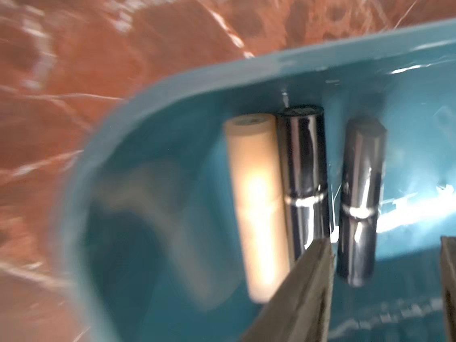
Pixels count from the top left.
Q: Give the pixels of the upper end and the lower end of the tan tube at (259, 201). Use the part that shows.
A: (248, 114) and (271, 299)
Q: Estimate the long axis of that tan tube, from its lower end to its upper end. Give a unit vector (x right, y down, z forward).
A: x=-0.17, y=-0.90, z=-0.39
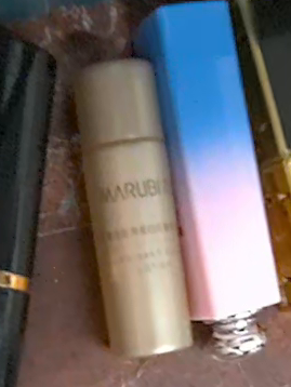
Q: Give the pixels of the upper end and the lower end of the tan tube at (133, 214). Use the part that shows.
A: (112, 61) and (153, 355)
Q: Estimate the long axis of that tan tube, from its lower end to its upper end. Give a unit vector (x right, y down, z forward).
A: x=-0.15, y=-0.98, z=0.10
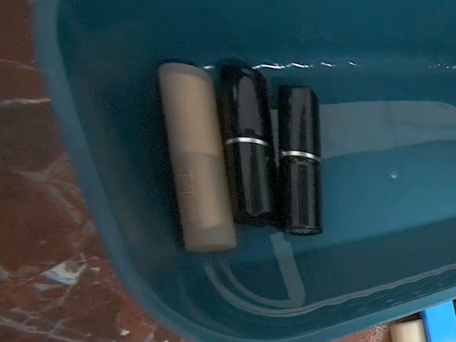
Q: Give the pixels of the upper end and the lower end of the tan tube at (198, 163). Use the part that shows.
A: (184, 63) and (210, 251)
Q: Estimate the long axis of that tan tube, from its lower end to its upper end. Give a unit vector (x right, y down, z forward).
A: x=-0.04, y=-0.95, z=0.31
